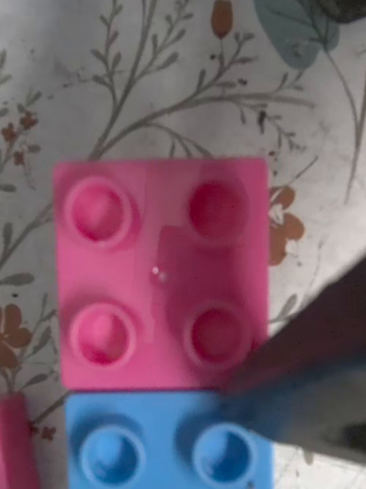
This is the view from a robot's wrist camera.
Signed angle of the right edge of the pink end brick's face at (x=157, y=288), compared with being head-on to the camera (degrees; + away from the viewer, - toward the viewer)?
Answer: -5
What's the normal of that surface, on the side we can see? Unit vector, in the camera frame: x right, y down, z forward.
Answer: x=-0.04, y=-0.08, z=-1.00
